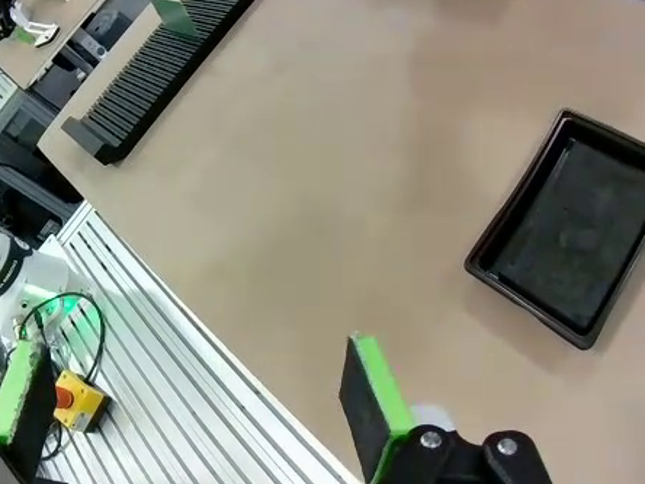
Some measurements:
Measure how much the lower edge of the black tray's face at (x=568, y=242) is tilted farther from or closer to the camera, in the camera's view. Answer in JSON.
{"direction": "closer", "degrees": 26}
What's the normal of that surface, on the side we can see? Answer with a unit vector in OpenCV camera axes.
x=-0.40, y=-0.44, z=-0.80
